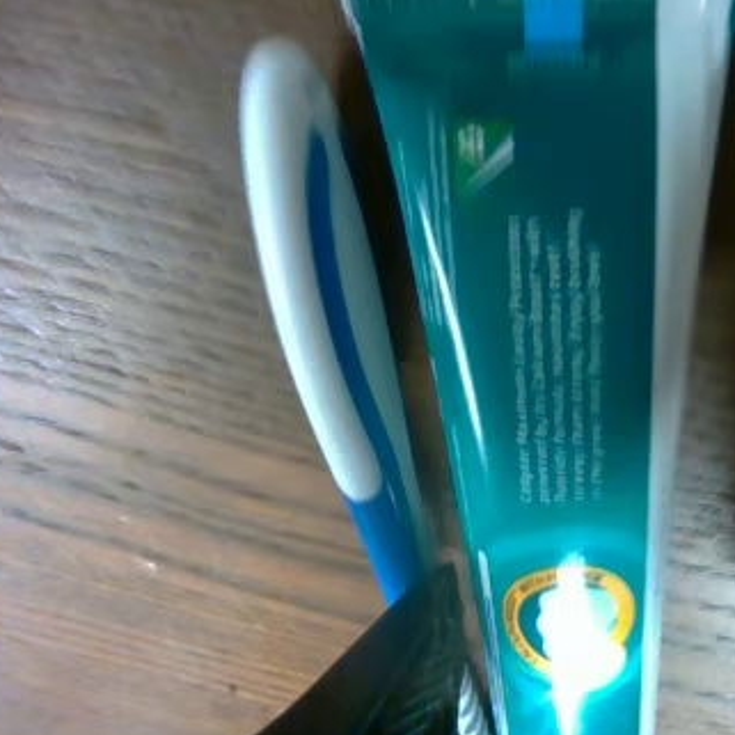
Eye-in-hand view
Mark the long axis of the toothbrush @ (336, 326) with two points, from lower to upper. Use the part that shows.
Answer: (406, 597) and (264, 39)
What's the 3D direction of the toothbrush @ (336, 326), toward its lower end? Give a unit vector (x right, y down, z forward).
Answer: (0.22, 0.92, 0.33)
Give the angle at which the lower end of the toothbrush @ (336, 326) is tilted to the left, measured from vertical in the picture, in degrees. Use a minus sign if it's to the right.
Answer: -14
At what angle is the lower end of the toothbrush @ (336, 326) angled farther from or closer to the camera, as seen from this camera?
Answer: 18° farther
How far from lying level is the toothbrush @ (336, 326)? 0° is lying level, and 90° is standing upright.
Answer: 6°
